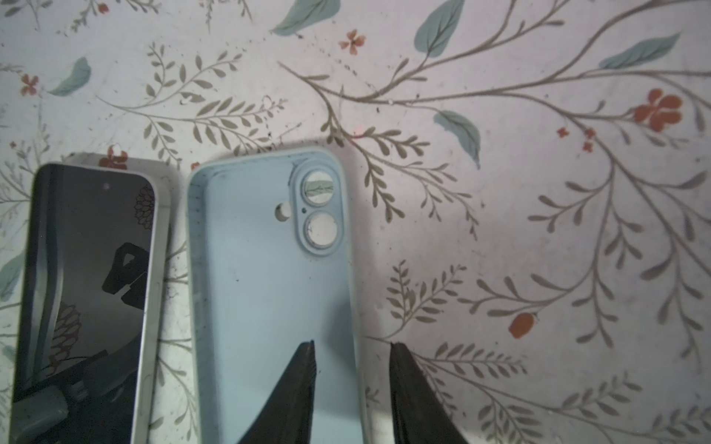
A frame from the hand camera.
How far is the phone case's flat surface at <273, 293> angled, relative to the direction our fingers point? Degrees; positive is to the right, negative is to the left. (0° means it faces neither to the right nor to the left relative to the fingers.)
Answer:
-9
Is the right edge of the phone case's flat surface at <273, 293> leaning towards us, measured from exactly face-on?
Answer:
Yes
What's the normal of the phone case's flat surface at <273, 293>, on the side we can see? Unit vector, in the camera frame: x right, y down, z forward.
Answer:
(-0.12, -0.01, -0.99)
